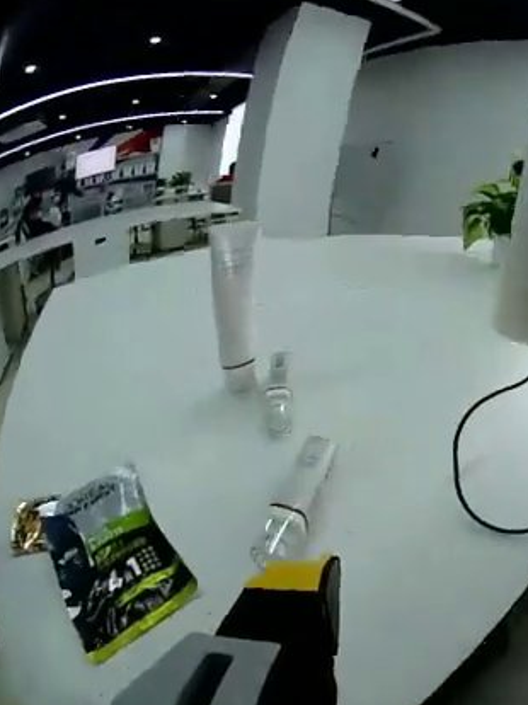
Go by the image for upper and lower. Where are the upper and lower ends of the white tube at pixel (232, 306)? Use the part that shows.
(233, 223) and (239, 390)
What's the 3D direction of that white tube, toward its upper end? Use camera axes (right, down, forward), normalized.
[-0.06, -0.90, -0.43]
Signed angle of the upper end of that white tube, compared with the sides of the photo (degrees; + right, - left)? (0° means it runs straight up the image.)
-2
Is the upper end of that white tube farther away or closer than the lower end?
Closer
